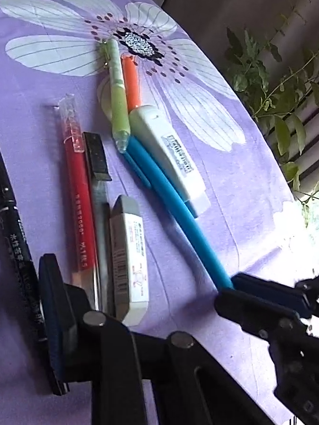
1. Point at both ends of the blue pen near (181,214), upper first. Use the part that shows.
(125,140) and (228,292)
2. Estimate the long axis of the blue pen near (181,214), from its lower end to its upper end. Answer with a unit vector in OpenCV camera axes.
x=-0.59, y=-0.81, z=0.05
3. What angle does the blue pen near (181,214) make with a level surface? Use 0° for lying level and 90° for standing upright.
3°.
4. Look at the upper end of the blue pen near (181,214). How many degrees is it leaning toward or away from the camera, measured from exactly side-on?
0°.
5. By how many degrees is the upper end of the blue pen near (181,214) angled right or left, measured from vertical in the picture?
34° left.
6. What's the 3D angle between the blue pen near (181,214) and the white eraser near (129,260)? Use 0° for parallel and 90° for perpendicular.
31°.
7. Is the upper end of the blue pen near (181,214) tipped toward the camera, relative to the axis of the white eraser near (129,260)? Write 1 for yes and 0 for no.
1
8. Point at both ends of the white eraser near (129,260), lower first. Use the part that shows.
(130,325) and (124,194)
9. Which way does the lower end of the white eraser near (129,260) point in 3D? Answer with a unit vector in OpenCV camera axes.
x=0.13, y=0.94, z=-0.31
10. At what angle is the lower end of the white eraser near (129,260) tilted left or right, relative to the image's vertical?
3° right.
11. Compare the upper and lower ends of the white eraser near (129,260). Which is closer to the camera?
Lower.
